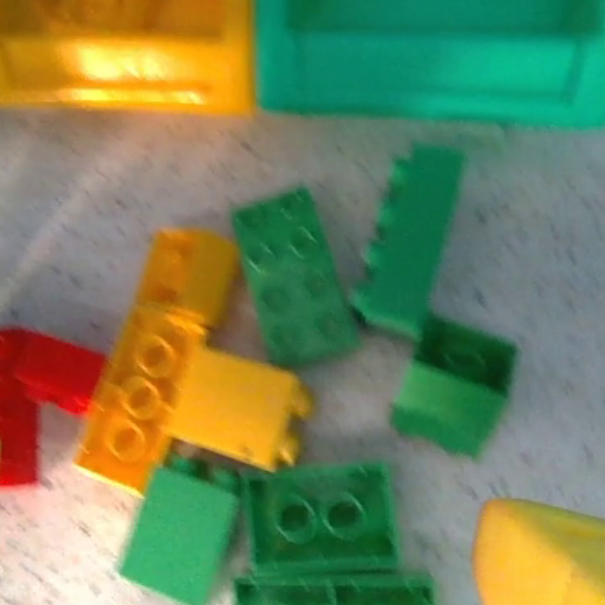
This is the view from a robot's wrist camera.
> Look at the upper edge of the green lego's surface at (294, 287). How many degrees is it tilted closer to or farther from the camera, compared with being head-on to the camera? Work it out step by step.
Normal (right, down, forward): (-0.11, -0.21, -0.97)
Result: Farther by 13°.
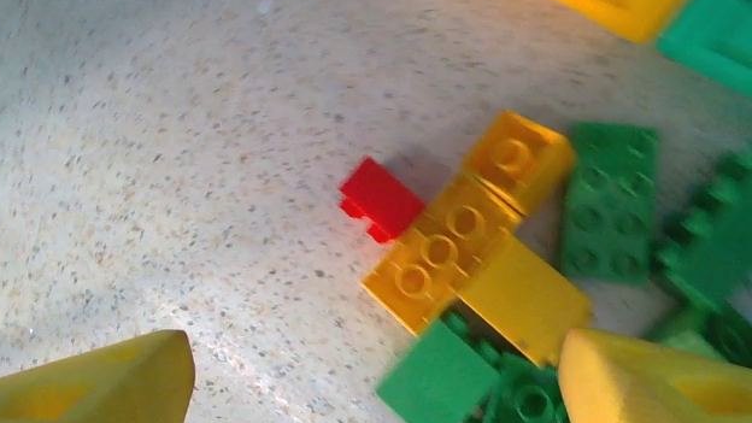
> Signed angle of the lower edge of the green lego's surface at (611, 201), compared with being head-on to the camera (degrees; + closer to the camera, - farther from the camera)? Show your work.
Normal (right, down, forward): (-0.17, -0.04, -0.99)
Result: 4
